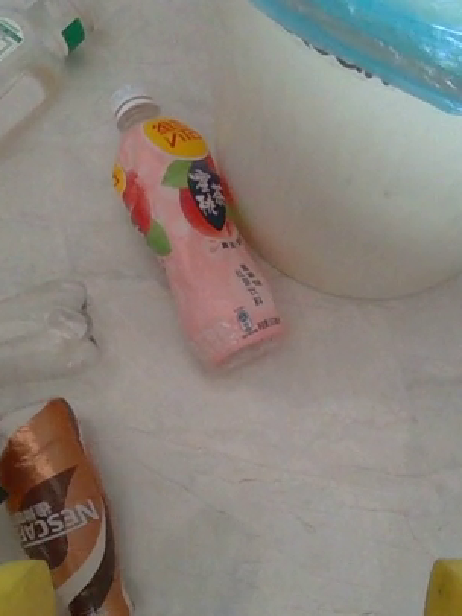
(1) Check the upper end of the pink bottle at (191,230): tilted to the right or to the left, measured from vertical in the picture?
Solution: Left
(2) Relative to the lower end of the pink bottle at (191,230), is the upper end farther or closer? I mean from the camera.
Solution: Farther
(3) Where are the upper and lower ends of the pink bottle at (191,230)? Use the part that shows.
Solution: (126,87) and (251,359)
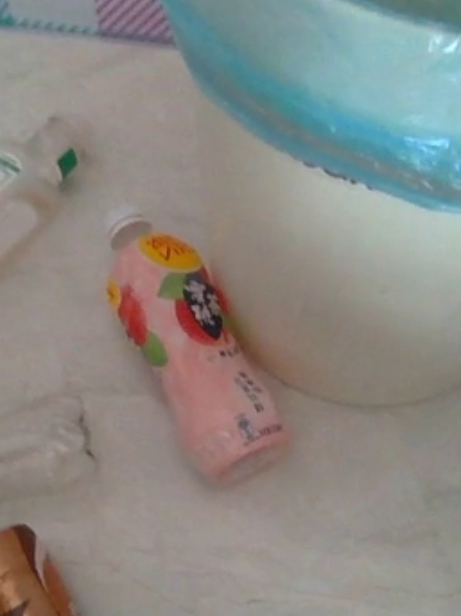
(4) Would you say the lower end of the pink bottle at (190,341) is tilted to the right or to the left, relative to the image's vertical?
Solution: Right
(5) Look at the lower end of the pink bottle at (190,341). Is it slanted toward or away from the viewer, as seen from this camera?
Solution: Toward
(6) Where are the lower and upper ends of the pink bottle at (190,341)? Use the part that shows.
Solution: (254,472) and (125,206)
